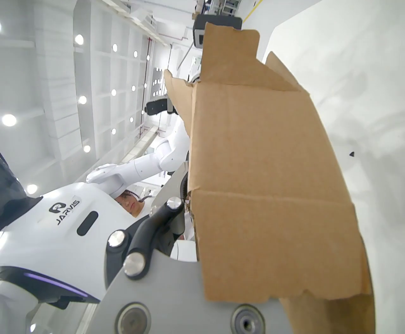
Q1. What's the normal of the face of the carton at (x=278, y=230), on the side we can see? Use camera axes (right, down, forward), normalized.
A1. x=0.04, y=-0.35, z=-0.93

